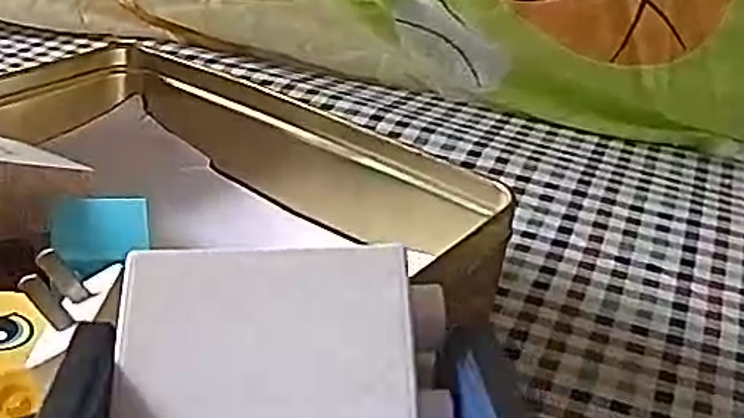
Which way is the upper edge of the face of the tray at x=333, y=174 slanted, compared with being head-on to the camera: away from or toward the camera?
toward

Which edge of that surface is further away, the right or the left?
left

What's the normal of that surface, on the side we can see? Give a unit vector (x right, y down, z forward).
[-0.58, 0.30, -0.75]

